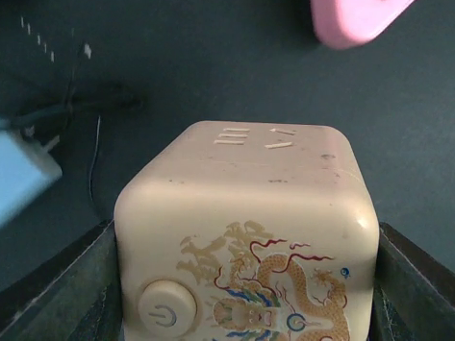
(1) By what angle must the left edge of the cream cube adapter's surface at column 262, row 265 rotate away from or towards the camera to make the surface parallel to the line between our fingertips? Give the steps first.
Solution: Normal (right, down, forward): (-0.13, 0.29, -0.95)
Line between the fingertips: (1.00, 0.01, -0.05)
Result: turn it 5° towards the camera
